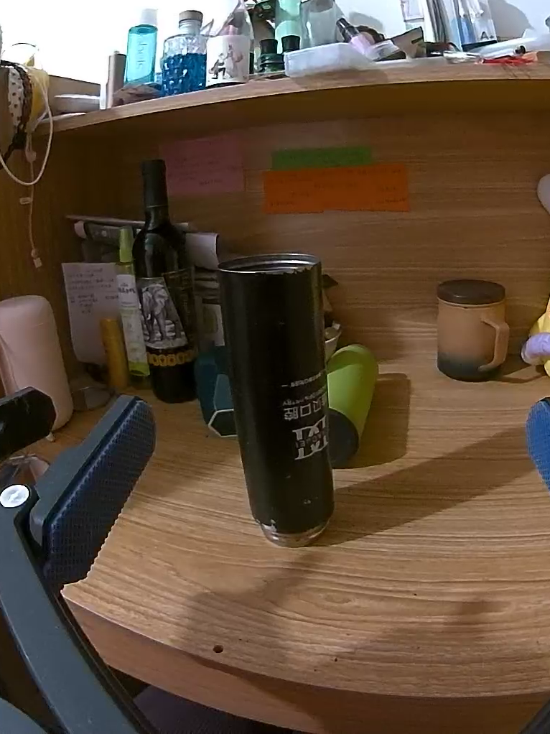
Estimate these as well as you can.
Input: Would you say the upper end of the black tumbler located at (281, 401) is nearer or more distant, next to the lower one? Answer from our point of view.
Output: nearer
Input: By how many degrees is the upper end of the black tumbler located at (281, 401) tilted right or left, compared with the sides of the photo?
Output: left by 6 deg
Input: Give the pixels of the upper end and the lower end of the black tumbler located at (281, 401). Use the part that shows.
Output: (268, 255) and (299, 545)
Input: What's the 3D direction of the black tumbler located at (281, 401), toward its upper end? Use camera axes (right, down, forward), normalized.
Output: (-0.09, -0.93, -0.37)
